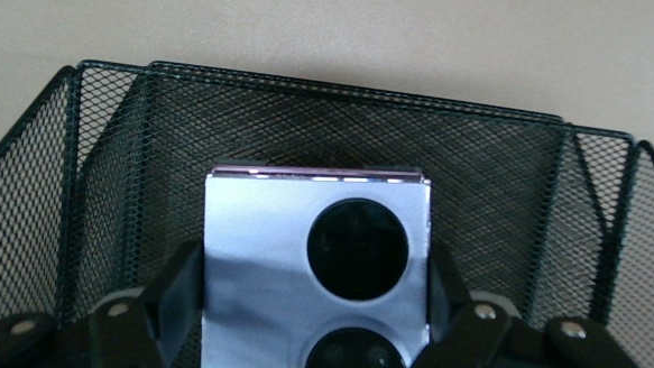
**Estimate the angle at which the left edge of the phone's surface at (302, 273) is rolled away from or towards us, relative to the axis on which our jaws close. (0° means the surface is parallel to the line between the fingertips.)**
Away by 5°

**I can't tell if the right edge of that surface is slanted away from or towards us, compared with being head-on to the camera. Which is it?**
Towards

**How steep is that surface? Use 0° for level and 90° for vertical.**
11°

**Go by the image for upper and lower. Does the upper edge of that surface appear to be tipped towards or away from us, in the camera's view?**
Towards

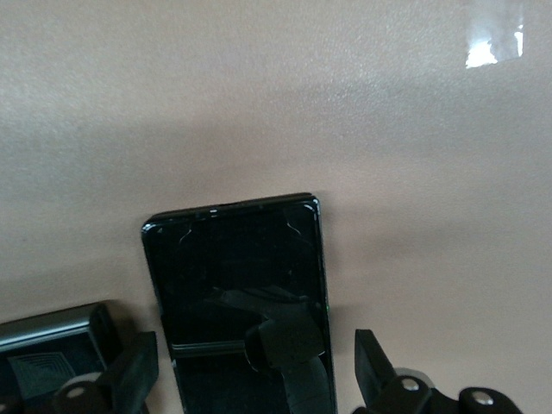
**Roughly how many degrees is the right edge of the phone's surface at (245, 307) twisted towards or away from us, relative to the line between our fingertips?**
Away by 5°

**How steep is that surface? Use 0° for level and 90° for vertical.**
2°

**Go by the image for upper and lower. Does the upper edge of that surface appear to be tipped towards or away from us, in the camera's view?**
Towards

